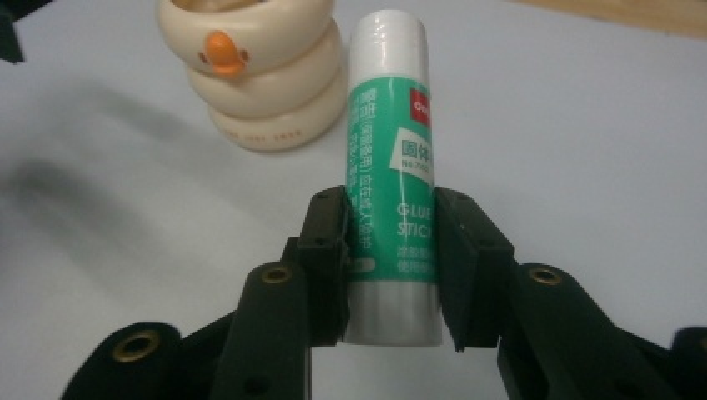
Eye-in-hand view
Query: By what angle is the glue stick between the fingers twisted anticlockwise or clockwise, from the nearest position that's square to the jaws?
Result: 2 degrees anticlockwise
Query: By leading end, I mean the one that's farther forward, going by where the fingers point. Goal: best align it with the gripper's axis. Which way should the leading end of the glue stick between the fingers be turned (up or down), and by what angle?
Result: turn it 57 degrees down
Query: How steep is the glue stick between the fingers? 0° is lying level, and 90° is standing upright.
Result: 18 degrees
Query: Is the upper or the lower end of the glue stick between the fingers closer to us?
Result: lower
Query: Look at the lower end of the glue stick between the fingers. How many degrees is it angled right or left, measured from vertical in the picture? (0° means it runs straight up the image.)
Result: 3 degrees right
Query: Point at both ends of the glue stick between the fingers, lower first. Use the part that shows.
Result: (x=400, y=345) and (x=381, y=10)
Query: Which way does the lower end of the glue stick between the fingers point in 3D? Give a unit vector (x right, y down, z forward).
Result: [0.03, 0.96, -0.26]
